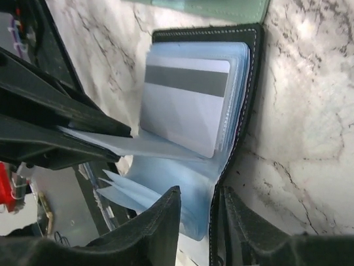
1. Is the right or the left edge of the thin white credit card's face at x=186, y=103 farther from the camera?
The left edge
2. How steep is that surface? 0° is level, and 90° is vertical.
6°
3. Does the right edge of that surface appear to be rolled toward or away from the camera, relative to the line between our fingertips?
Toward the camera
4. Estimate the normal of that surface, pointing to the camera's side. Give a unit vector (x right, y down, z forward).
(-0.77, 0.05, -0.63)
